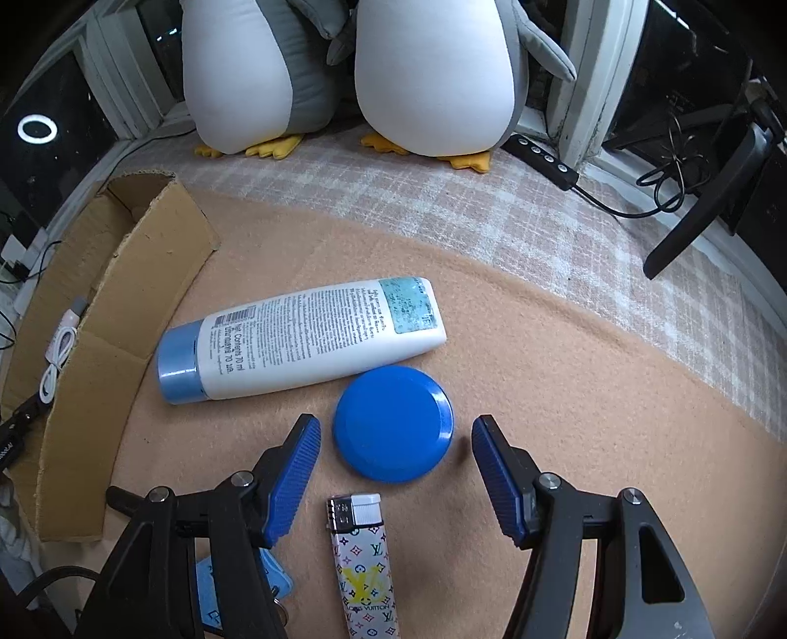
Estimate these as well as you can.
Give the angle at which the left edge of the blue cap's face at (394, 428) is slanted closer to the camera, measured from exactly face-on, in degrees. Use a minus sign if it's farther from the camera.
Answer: -3
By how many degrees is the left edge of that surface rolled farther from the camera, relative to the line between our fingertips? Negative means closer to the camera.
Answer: 3
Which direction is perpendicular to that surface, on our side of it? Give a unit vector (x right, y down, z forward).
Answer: [-0.05, -0.42, -0.91]
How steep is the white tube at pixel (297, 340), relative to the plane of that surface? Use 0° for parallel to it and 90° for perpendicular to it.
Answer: 4 degrees
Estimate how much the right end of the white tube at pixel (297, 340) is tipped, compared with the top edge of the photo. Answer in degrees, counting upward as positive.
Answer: 14
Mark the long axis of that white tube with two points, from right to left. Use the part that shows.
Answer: (440, 307) and (158, 376)
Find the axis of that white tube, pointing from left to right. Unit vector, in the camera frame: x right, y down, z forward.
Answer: [0.97, -0.22, 0.13]
